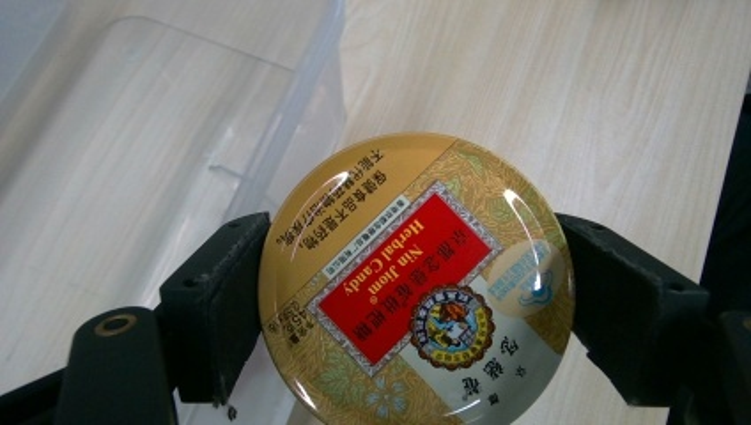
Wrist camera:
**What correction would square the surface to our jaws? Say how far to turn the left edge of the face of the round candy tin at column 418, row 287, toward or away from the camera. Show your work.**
Normal (right, down, forward): x=0.00, y=-0.12, z=-0.99
Line between the fingertips: x=1.00, y=0.00, z=0.00
Result: 0°.

